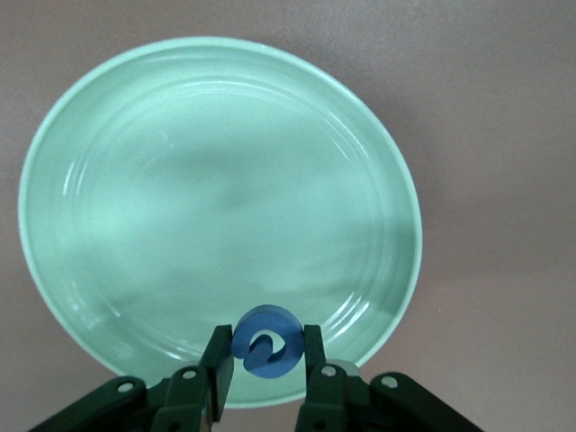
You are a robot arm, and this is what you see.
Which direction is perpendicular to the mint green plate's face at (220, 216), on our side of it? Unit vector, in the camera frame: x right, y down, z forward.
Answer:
x=-0.04, y=0.33, z=-0.94
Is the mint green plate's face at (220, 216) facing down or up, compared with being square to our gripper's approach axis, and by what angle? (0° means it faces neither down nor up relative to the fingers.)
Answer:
down by 13 degrees
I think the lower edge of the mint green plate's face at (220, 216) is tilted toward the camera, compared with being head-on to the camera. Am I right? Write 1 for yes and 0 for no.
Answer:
0
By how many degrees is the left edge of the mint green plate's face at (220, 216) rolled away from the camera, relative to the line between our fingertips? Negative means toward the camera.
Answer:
3
